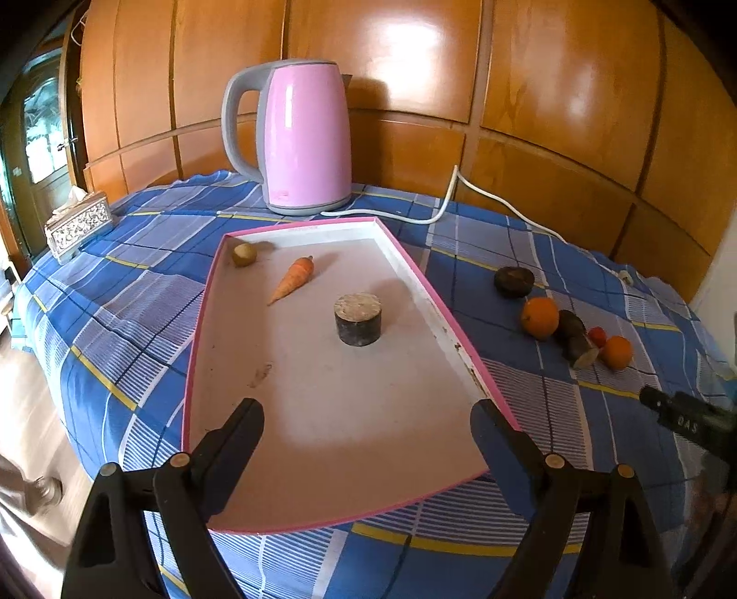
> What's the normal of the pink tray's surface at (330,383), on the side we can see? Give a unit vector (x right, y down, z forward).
(0.06, -0.76, -0.64)
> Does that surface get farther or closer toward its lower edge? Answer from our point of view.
closer
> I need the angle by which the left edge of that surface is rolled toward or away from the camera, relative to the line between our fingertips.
toward the camera by 2°
